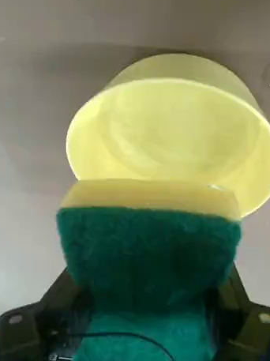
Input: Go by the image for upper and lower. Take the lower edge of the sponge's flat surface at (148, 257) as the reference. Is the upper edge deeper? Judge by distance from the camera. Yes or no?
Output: no
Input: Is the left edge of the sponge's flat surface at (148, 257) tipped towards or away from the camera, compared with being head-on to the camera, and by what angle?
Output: away from the camera by 5°
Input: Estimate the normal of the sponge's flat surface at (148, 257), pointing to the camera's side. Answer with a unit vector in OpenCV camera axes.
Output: (-0.11, 0.43, -0.90)
